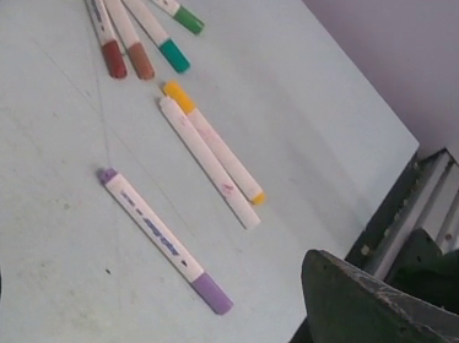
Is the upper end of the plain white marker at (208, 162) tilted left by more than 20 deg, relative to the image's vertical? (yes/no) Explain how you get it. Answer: Ends: upper (162, 97); lower (254, 226)
Result: Yes.
